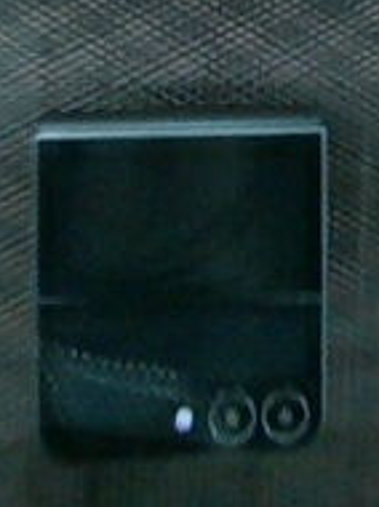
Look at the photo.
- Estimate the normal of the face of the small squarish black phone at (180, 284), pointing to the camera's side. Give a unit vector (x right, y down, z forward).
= (-0.07, 0.15, -0.99)
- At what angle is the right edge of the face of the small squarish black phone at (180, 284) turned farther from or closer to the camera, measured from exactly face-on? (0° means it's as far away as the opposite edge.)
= closer by 5 degrees
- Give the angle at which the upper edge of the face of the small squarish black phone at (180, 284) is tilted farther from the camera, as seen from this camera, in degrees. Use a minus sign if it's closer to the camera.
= -10
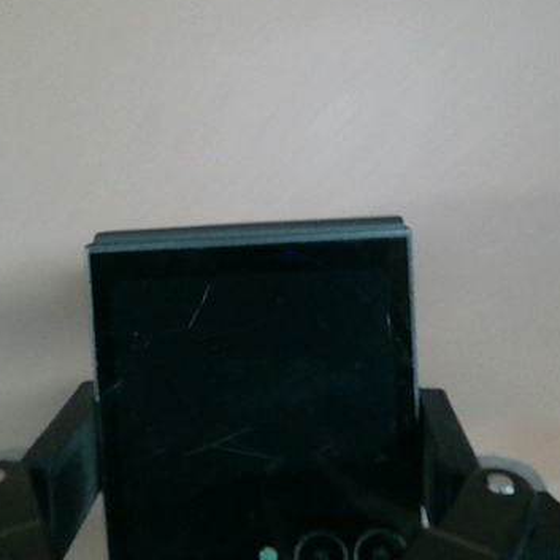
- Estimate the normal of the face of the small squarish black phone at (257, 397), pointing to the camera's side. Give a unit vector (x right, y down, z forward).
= (-0.03, 0.14, -0.99)
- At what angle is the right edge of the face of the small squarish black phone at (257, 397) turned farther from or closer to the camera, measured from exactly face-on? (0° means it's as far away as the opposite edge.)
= closer by 4 degrees
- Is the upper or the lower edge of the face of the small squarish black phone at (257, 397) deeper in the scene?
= lower
